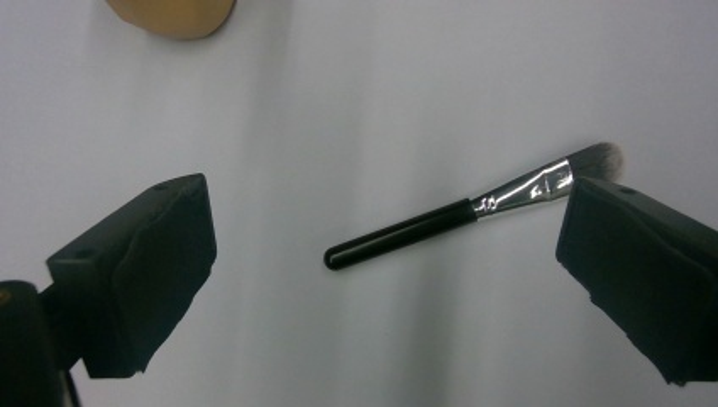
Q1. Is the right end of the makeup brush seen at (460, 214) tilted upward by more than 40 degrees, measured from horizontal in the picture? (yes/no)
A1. No

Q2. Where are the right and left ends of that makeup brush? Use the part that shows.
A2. (622, 155) and (325, 262)

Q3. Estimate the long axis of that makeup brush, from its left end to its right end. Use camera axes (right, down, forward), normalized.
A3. x=0.93, y=-0.35, z=-0.10

